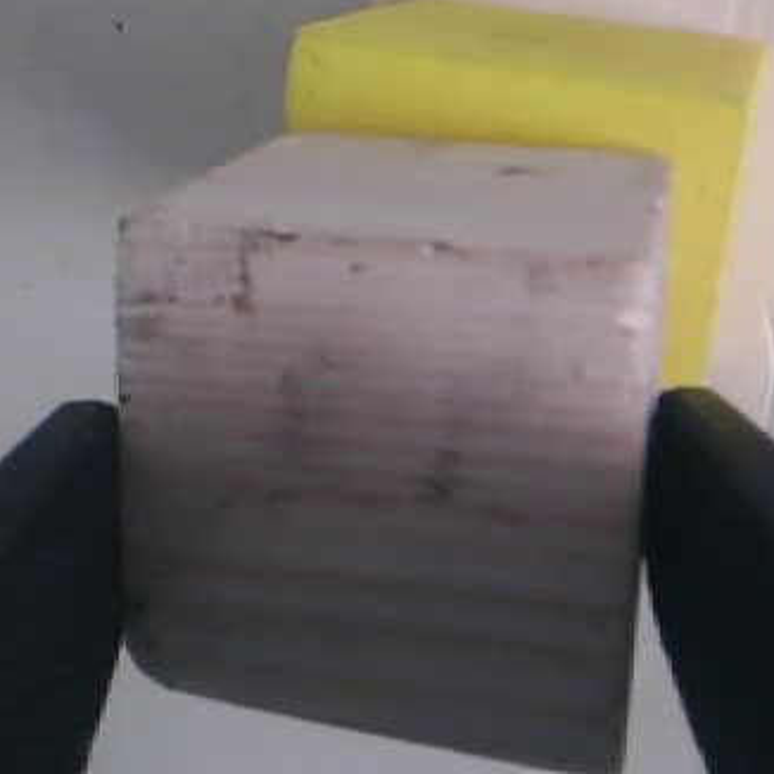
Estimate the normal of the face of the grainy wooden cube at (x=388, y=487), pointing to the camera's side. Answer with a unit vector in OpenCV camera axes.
(-0.20, 0.35, -0.91)
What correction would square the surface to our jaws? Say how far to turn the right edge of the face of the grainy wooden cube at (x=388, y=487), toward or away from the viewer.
Turn it away from the viewer by 13°
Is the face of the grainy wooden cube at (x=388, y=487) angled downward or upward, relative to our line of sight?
Down
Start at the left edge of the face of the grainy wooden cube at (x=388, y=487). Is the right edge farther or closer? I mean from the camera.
Closer
